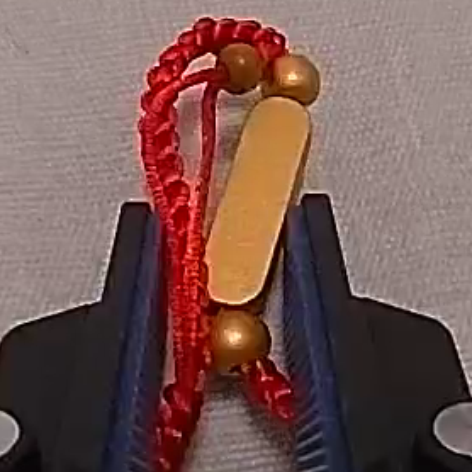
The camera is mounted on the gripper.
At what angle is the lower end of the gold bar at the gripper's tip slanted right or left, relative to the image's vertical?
Left by 17°.

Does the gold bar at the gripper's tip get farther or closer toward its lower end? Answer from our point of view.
Closer.

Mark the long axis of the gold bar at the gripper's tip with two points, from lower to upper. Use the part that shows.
(225,306) and (287,98)

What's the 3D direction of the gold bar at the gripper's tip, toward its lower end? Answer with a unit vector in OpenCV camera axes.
x=-0.26, y=0.86, z=-0.45

